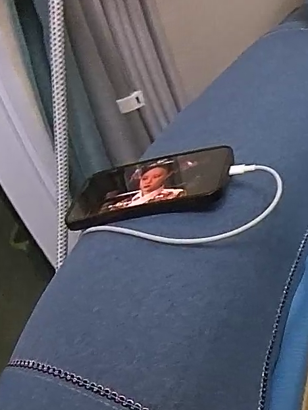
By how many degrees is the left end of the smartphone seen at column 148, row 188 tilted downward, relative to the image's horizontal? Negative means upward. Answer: 12
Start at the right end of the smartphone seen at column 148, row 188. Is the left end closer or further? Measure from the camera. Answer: Further
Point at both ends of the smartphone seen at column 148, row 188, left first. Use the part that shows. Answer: column 63, row 209 and column 235, row 172
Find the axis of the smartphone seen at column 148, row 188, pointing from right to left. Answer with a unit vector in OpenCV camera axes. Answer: x=-0.91, y=0.14, z=0.39
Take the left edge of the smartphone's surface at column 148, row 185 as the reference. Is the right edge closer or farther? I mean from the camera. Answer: Closer
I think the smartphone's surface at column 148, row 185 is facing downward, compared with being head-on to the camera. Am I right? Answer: No
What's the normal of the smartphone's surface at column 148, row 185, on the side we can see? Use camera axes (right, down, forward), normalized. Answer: x=-0.35, y=-0.77, z=-0.53
